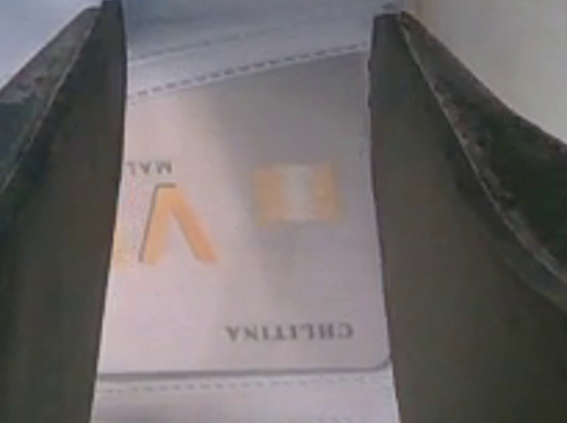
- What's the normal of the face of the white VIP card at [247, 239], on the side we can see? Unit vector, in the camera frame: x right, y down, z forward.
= x=0.06, y=0.63, z=-0.78
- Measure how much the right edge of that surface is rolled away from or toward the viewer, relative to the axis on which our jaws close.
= 2 degrees away
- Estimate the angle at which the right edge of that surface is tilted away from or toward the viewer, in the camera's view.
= 2 degrees away
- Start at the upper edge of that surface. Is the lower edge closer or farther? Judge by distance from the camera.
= farther
